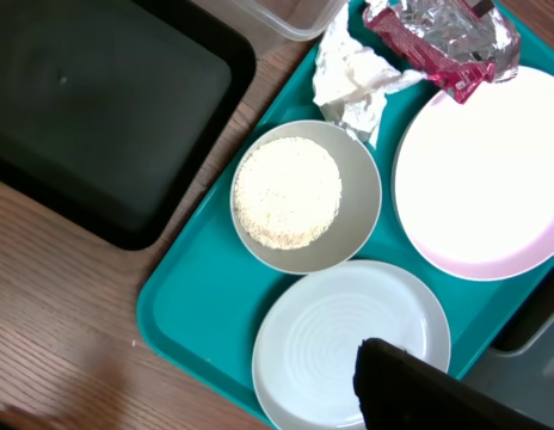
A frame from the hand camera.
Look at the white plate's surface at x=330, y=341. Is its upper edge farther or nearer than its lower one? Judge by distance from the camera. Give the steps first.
Normal (right, down, forward): x=0.30, y=0.15, z=-0.94
Result: Nearer
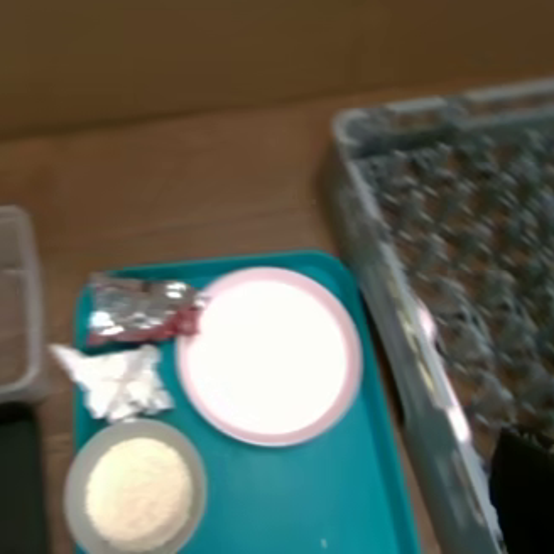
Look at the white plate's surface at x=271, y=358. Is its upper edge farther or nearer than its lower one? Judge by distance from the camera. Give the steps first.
Normal (right, down, forward): x=0.11, y=-0.42, z=-0.90
Result: Farther
